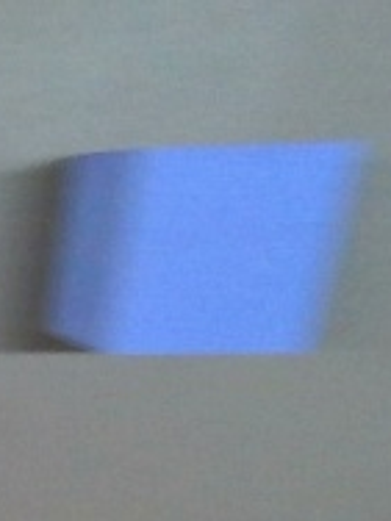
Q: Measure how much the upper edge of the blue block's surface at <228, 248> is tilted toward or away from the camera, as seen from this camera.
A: toward the camera by 6 degrees
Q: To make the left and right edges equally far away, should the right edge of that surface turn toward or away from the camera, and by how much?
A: turn it toward the camera by 25 degrees
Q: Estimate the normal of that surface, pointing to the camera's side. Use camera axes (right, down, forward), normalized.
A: [0.40, 0.09, -0.91]
